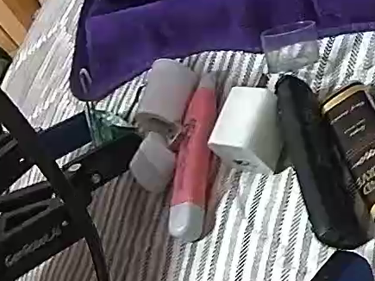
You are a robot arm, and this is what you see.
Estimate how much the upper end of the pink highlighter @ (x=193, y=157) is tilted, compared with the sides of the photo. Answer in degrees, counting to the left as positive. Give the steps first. Ends: upper (x=207, y=74); lower (x=186, y=241)
Result: -7
